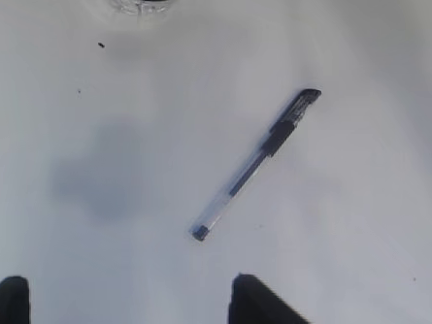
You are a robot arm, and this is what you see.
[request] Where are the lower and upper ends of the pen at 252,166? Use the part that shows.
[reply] 194,237 and 316,88
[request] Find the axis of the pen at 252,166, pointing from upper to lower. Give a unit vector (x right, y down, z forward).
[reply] [-0.59, 0.72, -0.37]
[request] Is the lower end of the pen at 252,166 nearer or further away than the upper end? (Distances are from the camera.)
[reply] nearer
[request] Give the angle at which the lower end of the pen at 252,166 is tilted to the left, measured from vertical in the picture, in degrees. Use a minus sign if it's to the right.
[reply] 39
